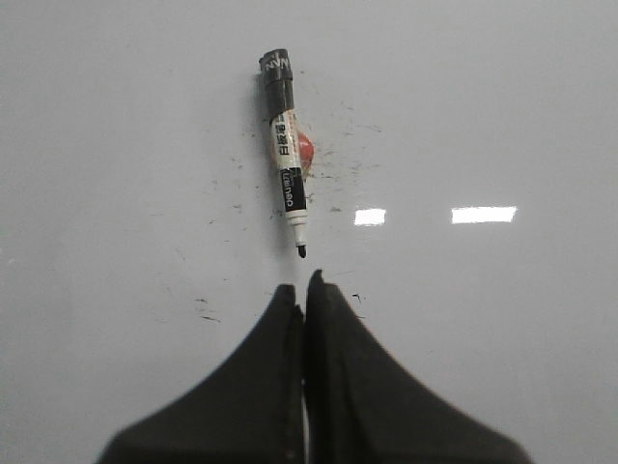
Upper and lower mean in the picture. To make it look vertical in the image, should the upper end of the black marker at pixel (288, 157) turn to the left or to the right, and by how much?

Turn it 8° to the right

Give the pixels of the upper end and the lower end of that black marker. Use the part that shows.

(272, 50) and (302, 257)

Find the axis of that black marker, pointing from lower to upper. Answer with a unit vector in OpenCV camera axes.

[-0.14, -0.99, 0.04]

